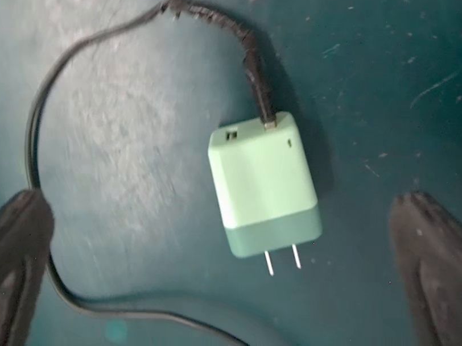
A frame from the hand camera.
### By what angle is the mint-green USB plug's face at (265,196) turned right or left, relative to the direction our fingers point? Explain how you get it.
Normal (right, down, forward): (-0.02, 0.31, -0.95)
Fingers: (-0.03, -0.76, 0.65)
Result: 4 degrees left

